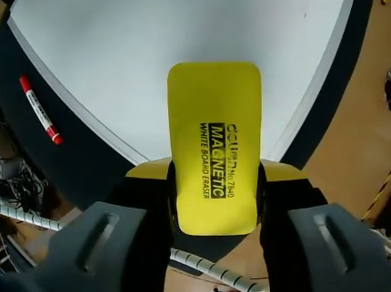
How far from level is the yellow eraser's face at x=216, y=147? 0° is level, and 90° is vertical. 3°
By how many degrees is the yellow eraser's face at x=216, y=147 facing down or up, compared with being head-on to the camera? 13° down
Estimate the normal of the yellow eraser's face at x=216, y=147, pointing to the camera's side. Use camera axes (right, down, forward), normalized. (-0.10, 0.22, -0.97)
